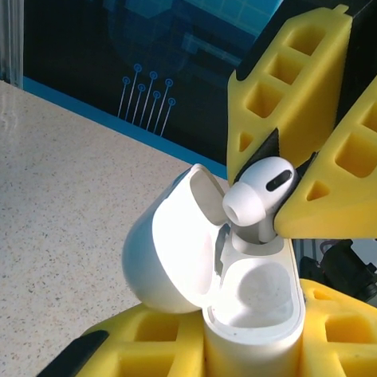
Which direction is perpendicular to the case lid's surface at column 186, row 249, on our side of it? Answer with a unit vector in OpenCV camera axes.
(0.76, -0.37, -0.53)
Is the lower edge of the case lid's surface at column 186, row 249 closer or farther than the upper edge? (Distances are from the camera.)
closer
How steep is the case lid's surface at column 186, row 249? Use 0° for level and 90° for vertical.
35°
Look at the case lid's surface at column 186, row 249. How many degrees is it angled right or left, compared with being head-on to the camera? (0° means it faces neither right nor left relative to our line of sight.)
52° right
